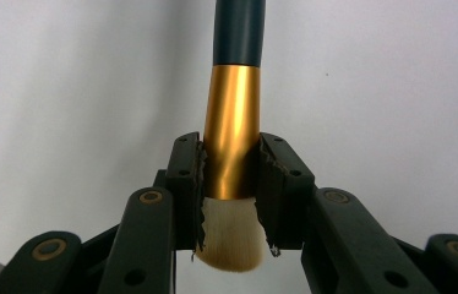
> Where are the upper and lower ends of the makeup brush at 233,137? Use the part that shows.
240,0 and 227,270
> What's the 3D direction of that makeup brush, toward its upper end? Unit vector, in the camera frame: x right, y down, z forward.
(0.05, -1.00, -0.02)
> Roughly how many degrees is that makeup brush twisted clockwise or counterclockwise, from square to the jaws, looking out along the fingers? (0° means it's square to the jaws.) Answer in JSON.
{"direction": "CW", "degrees": 3}
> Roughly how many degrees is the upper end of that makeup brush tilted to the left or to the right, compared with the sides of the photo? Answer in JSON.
{"direction": "right", "degrees": 3}
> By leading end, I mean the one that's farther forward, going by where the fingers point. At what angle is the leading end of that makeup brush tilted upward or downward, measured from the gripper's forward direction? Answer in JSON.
{"direction": "up", "degrees": 74}
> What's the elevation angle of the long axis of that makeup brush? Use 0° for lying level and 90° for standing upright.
12 degrees
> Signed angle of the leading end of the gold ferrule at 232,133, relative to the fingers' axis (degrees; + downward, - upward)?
-73
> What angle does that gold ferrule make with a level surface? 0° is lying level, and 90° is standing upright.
13 degrees
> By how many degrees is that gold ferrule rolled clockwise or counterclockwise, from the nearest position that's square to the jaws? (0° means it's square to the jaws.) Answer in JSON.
{"direction": "CW", "degrees": 2}
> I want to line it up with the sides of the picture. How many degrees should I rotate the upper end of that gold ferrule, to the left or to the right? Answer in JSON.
{"turn": "left", "degrees": 2}
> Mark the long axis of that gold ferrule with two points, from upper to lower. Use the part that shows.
234,65 and 230,199
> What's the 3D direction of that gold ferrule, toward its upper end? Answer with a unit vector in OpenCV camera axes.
(0.03, -1.00, -0.01)
